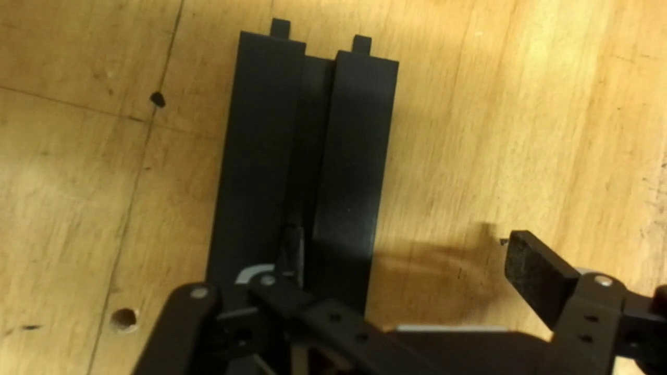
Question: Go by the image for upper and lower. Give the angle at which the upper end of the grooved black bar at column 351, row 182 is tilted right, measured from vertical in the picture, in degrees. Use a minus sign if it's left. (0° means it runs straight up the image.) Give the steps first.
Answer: Ends: upper column 368, row 54; lower column 335, row 309
Result: 8

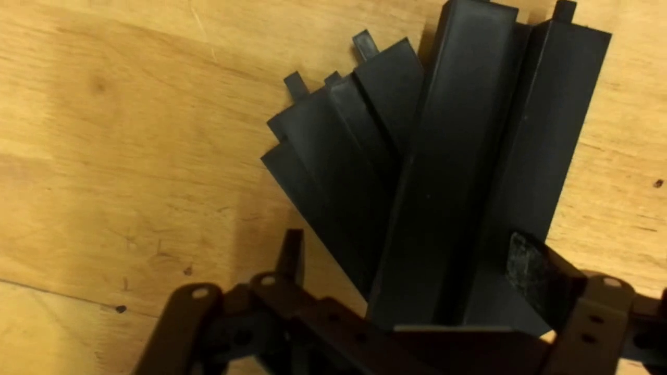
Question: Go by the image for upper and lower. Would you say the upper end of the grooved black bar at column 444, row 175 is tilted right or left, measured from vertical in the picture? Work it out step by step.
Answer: Ends: upper column 493, row 2; lower column 399, row 333
Result: right

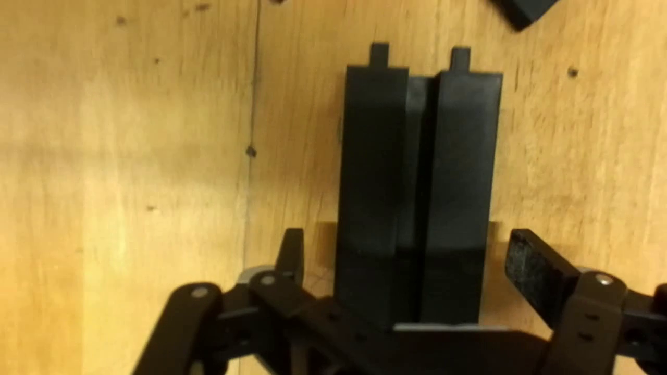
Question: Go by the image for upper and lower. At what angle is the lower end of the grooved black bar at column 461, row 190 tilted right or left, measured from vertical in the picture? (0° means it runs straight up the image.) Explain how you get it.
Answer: Ends: lower column 452, row 326; upper column 470, row 51
Result: left by 4°

